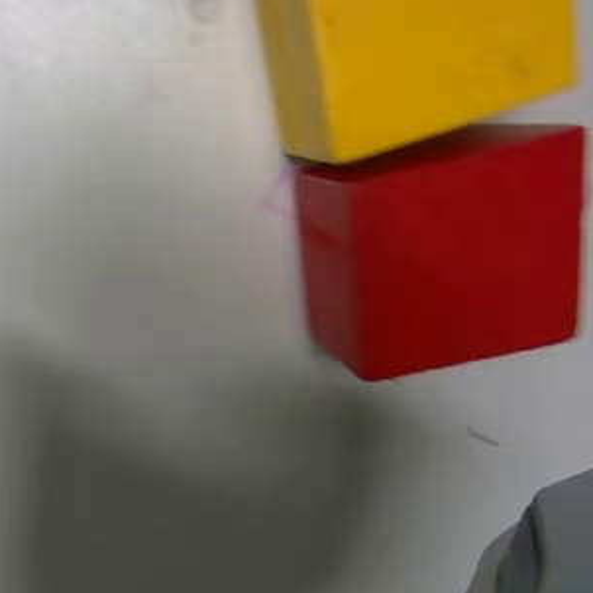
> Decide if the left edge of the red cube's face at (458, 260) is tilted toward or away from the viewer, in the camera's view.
Toward the viewer
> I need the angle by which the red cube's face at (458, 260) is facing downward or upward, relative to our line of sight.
13° downward
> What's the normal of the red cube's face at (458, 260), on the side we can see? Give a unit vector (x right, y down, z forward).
(0.26, 0.24, -0.94)
